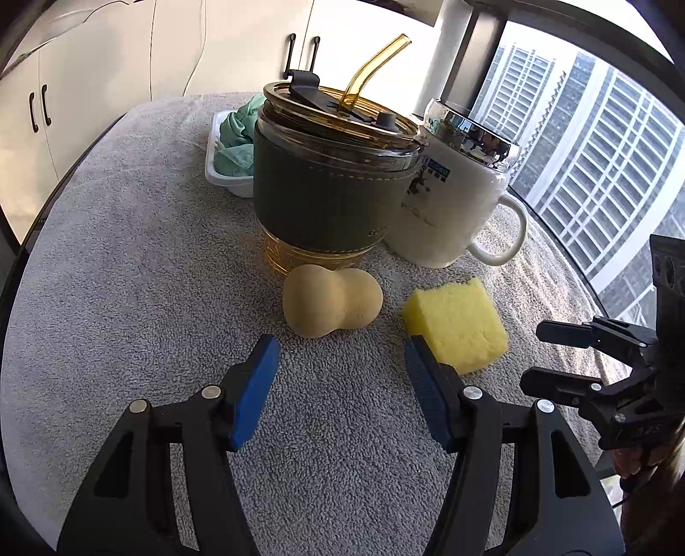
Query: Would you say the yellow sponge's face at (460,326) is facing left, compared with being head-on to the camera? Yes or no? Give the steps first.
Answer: Normal (right, down, forward): [0.26, -0.60, -0.76]
Result: No.
